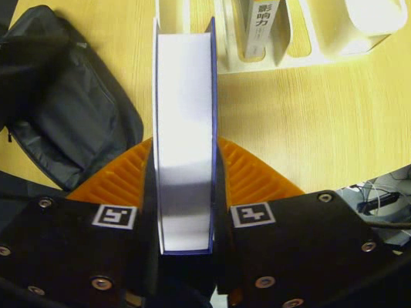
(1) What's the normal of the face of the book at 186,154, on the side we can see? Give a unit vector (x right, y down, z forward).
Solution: (0.09, 0.20, -0.98)
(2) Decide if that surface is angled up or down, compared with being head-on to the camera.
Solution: Down.
